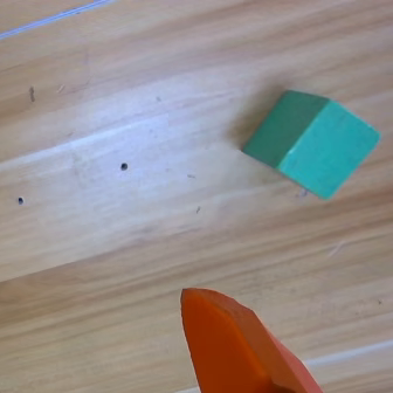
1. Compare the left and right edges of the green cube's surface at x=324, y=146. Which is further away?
The right edge.
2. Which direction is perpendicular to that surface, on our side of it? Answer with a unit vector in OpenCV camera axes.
[0.36, 0.32, -0.88]
